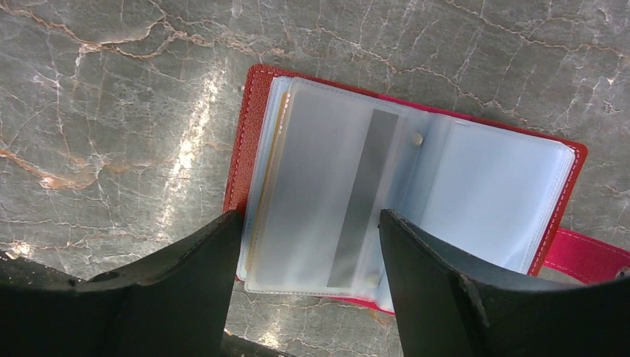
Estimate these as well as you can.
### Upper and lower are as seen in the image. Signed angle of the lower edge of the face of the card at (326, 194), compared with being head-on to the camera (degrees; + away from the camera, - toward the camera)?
18

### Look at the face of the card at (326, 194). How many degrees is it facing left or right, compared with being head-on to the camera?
14° right

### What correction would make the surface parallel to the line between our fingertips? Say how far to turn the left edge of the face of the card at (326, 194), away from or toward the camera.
Turn it 12° away from the camera

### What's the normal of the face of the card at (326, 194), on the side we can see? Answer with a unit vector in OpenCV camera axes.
[0.20, 0.25, -0.95]

